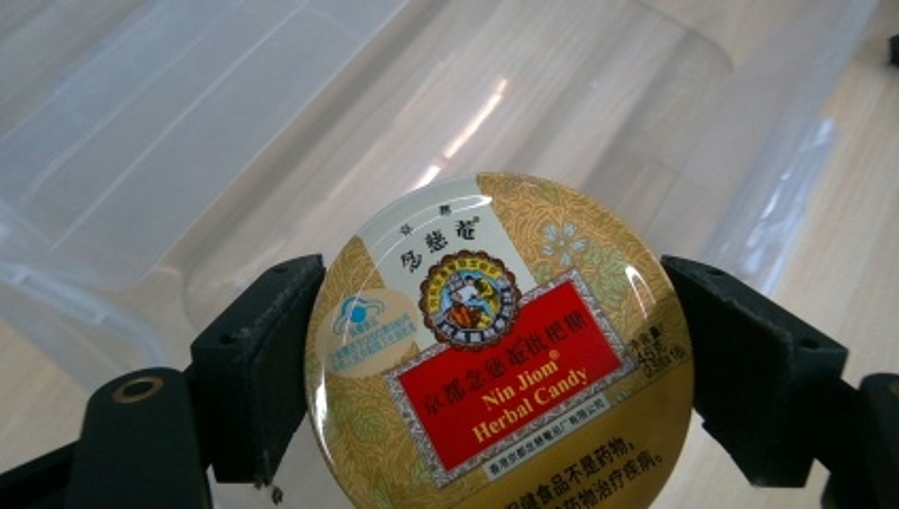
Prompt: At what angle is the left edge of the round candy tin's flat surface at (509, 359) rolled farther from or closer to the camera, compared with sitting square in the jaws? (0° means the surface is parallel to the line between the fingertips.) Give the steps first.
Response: Normal (right, down, forward): [0.04, -0.15, -0.99]
Line between the fingertips: [1.00, 0.00, 0.00]
Result: 2° closer to the camera

